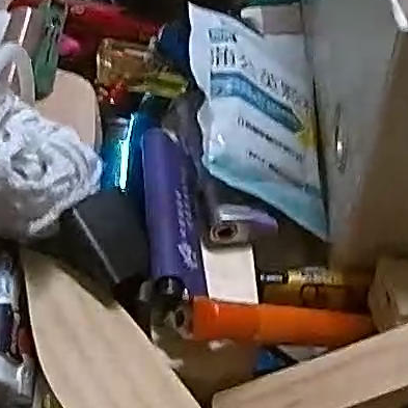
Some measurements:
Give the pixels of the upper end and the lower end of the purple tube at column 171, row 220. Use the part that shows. column 162, row 127 and column 181, row 313
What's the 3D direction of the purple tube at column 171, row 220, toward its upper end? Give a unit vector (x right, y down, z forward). x=-0.11, y=-0.73, z=0.67
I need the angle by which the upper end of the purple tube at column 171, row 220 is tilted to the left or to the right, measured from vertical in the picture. To the left by 6 degrees.
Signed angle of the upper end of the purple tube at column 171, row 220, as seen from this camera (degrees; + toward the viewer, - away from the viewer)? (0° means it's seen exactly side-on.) -42
